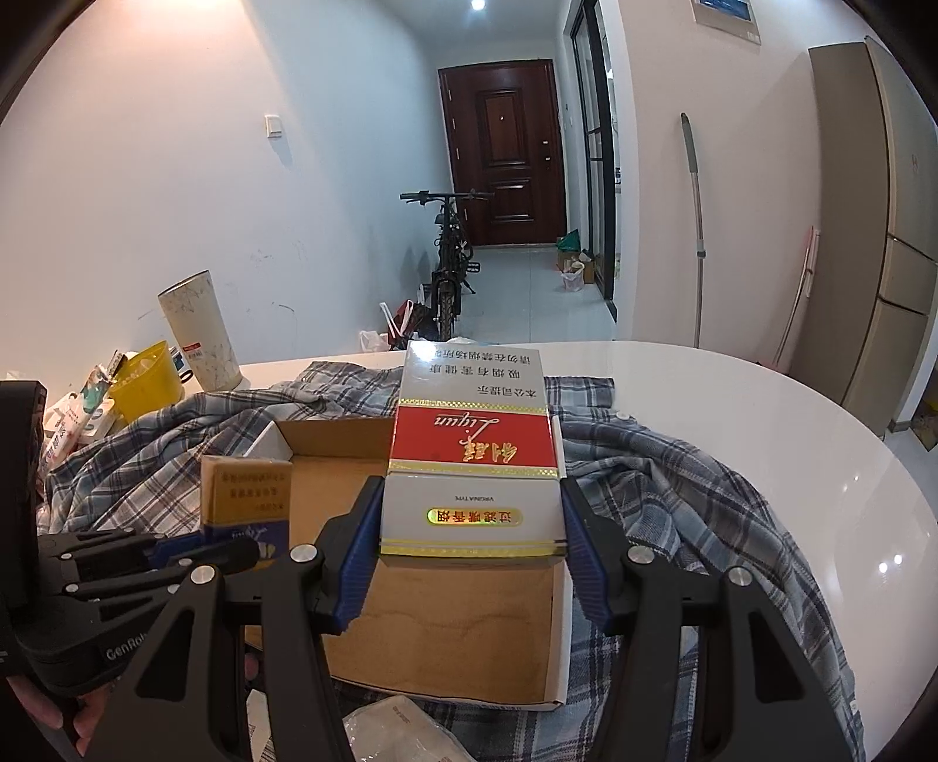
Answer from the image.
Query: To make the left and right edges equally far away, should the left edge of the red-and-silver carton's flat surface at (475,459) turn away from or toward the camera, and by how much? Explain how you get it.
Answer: Normal (right, down, forward): x=0.10, y=-0.65, z=-0.75
Result: Turn it 7° away from the camera.
